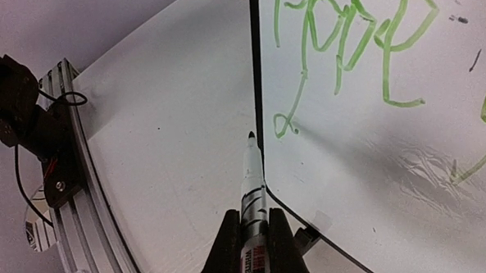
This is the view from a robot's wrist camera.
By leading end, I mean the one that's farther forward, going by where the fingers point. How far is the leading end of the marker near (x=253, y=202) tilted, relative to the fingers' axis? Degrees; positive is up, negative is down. -2
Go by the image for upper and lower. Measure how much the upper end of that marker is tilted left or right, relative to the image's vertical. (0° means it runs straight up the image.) left by 1°
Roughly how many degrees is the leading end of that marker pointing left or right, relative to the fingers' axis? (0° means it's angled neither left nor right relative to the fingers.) left by 1°
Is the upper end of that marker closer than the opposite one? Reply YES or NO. NO
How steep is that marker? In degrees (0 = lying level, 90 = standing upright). 23°
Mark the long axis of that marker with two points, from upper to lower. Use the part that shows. (x=252, y=132) and (x=254, y=272)
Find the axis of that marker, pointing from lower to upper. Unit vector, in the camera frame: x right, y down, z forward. [0.02, -0.60, 0.80]
